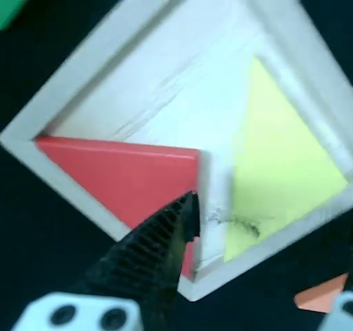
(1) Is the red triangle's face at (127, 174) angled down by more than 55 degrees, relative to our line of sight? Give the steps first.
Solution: Normal (right, down, forward): x=-0.13, y=0.48, z=-0.87
Result: No
